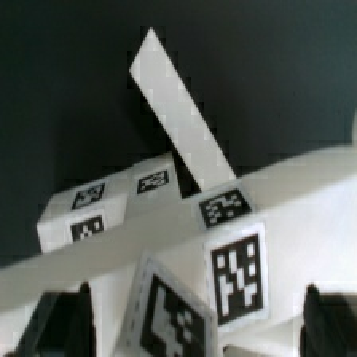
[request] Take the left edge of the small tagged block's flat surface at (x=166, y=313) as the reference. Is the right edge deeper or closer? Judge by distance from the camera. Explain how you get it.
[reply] Normal (right, down, forward): [0.44, -0.81, -0.38]
Result: Deeper
